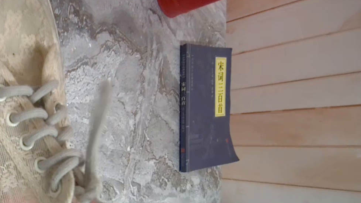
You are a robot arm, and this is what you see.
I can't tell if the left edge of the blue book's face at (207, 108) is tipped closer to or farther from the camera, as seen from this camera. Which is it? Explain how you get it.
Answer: Normal (right, down, forward): x=0.86, y=-0.07, z=-0.51
Result: closer
